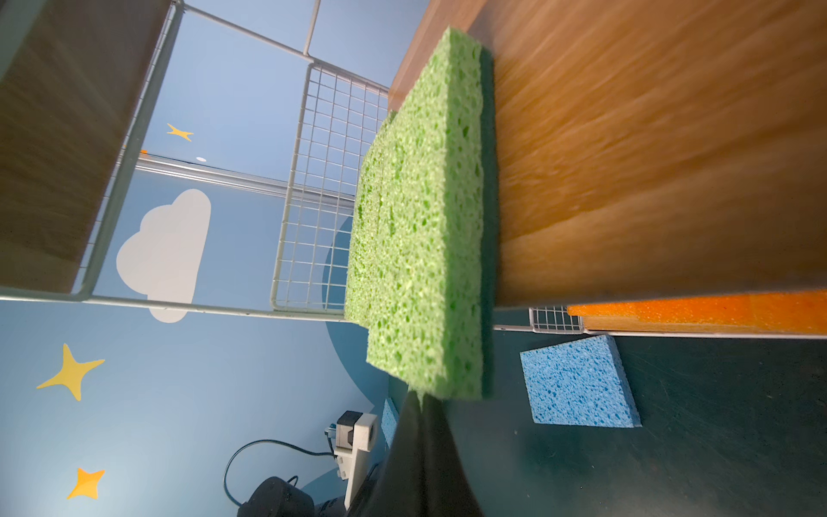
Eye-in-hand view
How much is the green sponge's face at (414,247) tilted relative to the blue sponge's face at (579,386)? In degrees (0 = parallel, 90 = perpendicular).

1°

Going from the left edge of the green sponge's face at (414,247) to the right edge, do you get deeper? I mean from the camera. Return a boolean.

False

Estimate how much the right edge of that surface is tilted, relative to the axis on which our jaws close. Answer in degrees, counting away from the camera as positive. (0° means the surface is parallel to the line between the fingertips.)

-66

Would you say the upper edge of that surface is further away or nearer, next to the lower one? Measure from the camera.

Further away

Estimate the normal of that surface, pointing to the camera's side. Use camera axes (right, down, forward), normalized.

(-0.92, -0.11, -0.39)

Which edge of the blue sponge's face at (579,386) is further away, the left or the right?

Left

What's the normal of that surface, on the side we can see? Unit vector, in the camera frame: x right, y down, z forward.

(-0.91, -0.10, -0.41)

